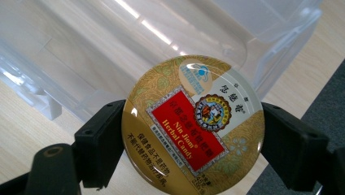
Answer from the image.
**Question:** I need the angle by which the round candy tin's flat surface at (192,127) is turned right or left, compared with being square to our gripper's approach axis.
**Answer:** 0°.

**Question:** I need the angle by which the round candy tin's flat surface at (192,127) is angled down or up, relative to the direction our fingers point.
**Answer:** 17° up.

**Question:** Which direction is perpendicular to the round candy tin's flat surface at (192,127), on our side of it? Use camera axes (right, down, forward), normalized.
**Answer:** (0.01, 0.00, -1.00)

